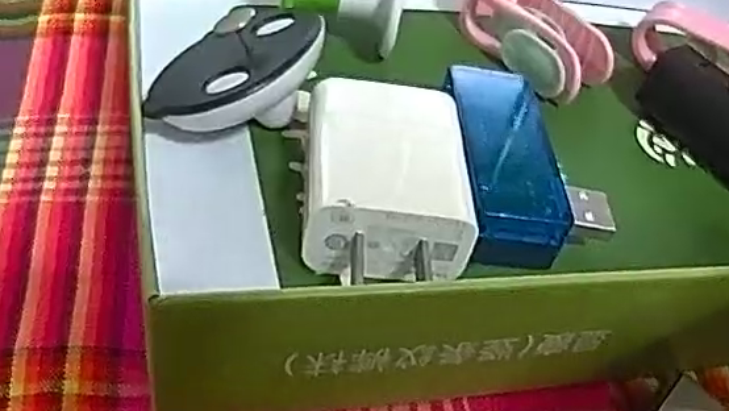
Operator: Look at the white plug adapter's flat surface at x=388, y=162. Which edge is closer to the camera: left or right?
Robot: Left.
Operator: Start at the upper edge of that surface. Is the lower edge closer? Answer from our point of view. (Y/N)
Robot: Y
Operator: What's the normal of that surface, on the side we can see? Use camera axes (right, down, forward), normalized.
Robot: (0.18, -0.68, -0.71)
